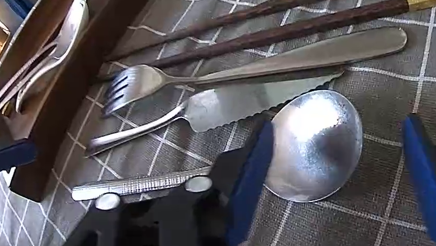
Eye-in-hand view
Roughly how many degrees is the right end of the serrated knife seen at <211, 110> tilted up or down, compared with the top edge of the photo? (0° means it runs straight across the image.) up by 16 degrees
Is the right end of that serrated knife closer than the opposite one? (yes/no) yes
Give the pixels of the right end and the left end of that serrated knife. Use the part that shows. <342, 70> and <82, 144>
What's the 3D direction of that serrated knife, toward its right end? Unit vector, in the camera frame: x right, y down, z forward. (0.87, -0.25, -0.43)
